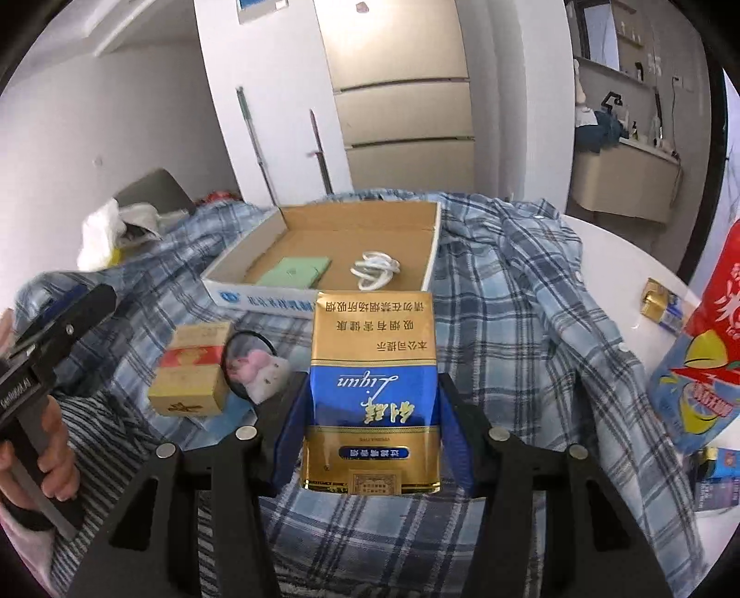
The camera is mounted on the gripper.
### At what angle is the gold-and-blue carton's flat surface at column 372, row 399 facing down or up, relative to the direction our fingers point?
33° up

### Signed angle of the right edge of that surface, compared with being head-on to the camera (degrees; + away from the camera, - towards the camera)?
-2

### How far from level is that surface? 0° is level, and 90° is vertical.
30°

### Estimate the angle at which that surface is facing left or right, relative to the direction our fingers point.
4° left

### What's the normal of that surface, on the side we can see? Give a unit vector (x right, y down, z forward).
[-0.05, -0.33, -0.94]

